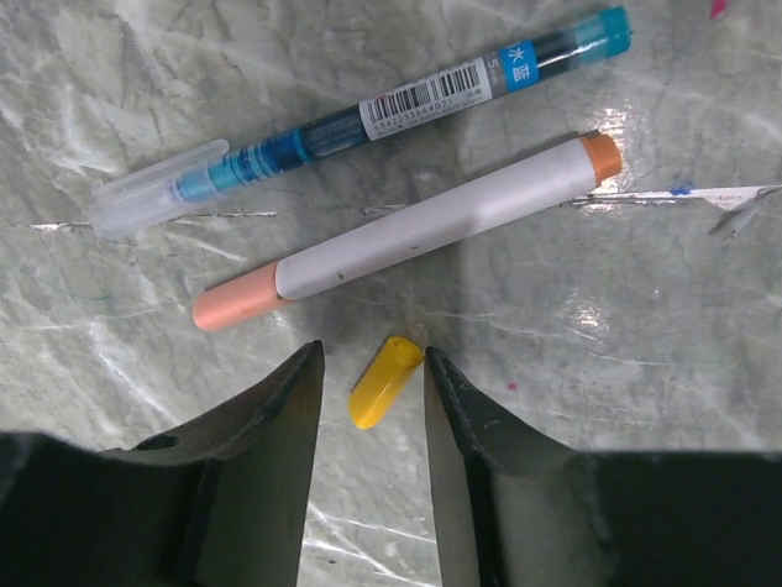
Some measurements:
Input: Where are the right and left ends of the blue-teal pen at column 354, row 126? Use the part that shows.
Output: column 630, row 30 and column 91, row 221
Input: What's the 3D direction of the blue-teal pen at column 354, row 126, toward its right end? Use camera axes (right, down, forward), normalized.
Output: (0.94, -0.24, -0.24)
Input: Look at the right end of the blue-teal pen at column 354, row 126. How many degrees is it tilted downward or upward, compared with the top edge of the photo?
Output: Up by 19°
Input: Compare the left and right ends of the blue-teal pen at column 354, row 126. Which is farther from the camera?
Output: Left
